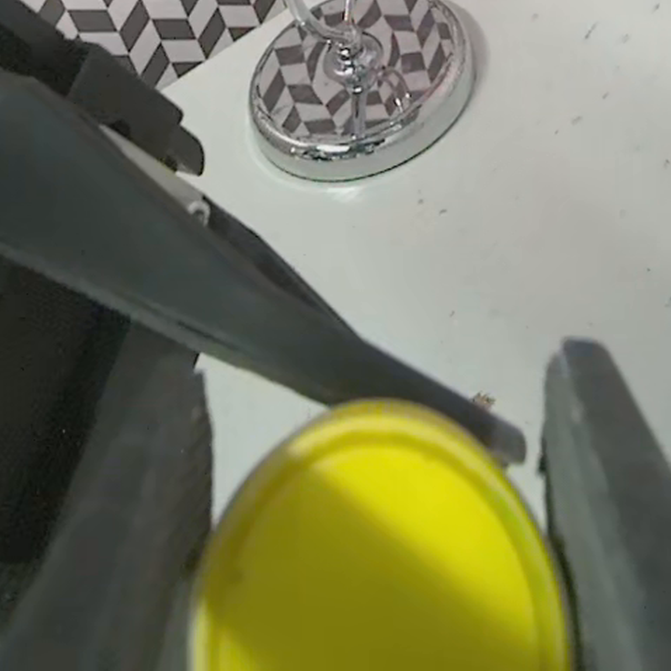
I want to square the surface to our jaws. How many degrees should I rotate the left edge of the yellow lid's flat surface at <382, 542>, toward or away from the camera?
turn it 1 deg toward the camera
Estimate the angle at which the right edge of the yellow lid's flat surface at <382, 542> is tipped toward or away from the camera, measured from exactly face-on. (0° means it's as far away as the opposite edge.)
3 deg away from the camera
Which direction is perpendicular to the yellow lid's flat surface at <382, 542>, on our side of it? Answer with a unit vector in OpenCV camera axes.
[0.00, 0.00, -1.00]
